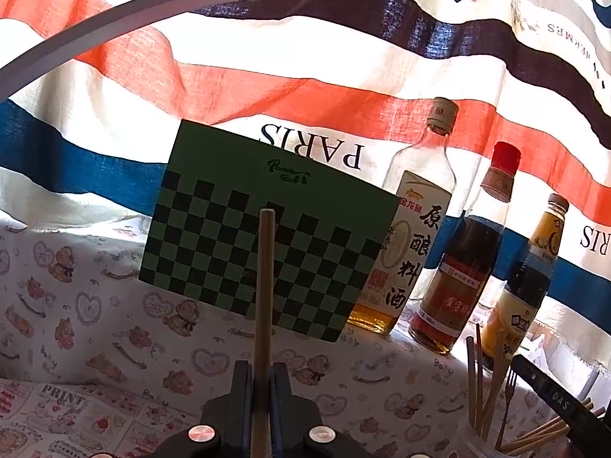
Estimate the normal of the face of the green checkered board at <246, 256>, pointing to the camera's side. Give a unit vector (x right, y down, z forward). x=0.11, y=0.20, z=-0.97
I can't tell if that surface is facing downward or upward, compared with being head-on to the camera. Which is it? down
